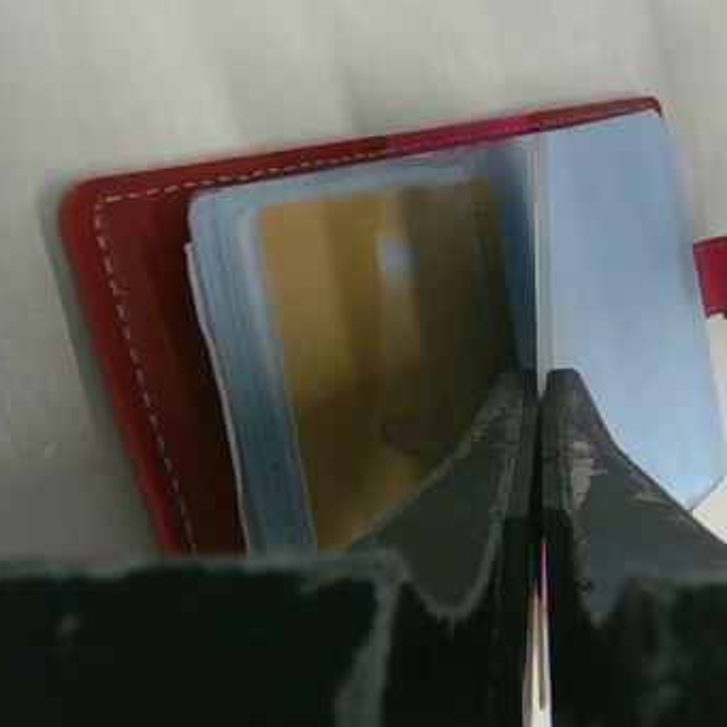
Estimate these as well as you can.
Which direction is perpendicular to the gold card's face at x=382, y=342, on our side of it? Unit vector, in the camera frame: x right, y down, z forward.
[0.70, 0.01, -0.72]
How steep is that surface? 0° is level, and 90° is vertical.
2°.
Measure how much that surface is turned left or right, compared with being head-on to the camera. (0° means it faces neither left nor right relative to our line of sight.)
45° right.
